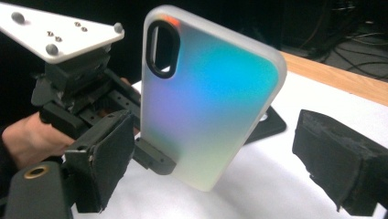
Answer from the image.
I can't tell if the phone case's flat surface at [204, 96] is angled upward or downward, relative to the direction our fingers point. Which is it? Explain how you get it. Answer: Normal (right, down, forward): [-0.40, 0.58, -0.71]
Fingers: [-0.01, -0.31, 0.95]
Result: Down
